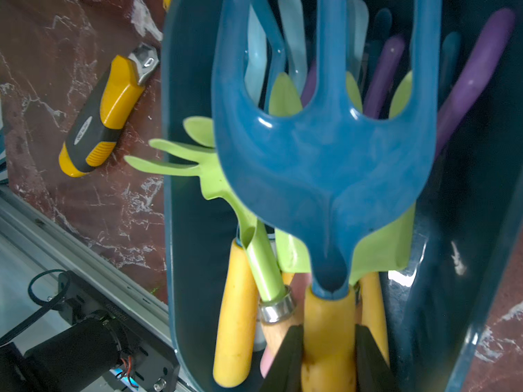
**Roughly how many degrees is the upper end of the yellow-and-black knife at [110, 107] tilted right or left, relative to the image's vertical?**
right by 28 deg

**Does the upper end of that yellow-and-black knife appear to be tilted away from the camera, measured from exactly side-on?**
no

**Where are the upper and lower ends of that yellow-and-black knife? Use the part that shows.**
[145, 41] and [72, 177]

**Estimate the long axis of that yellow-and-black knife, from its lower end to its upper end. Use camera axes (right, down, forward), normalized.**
[0.61, -0.66, -0.45]

